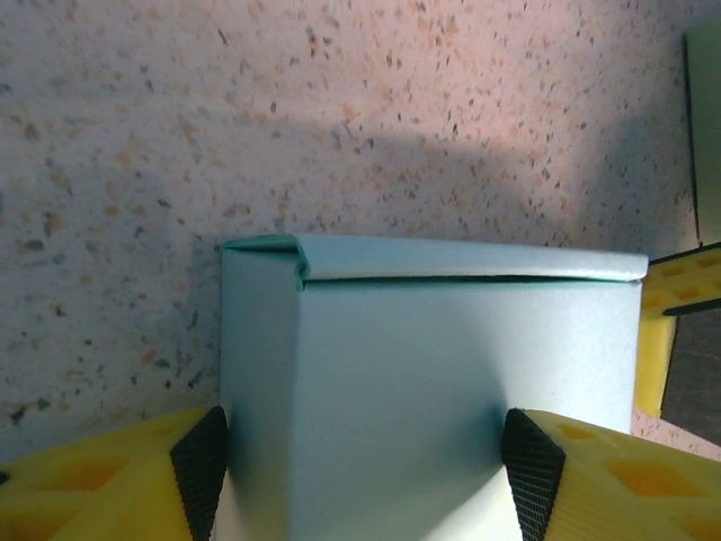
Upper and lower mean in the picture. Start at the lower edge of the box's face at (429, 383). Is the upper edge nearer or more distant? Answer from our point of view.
Nearer.

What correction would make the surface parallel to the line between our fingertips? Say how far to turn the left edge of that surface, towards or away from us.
Turn it away from us by 31°.

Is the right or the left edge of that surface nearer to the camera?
Left.

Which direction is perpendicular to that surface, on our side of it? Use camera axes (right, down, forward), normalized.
x=0.50, y=0.13, z=-0.86

